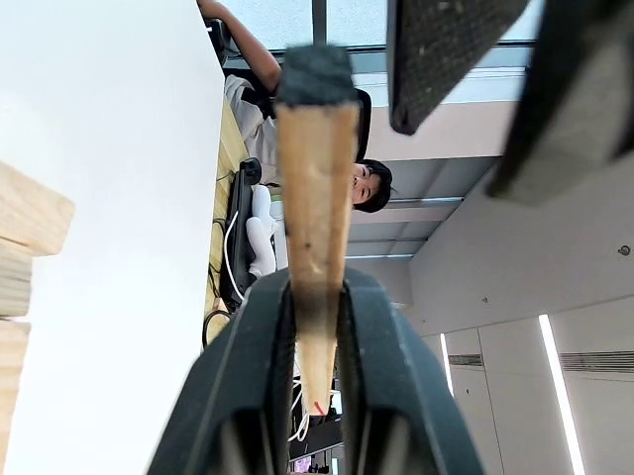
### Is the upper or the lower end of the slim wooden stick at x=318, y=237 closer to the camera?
upper

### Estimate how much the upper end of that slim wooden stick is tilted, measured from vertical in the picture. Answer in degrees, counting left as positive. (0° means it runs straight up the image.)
0

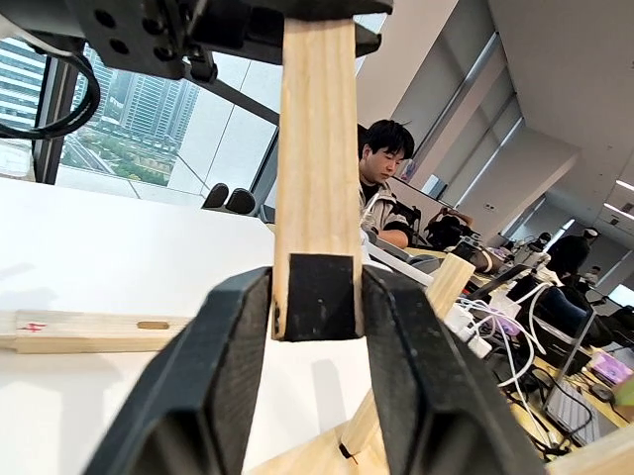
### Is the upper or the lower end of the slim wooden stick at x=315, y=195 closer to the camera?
lower

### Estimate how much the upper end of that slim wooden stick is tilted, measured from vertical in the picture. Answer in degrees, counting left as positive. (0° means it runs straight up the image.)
-2

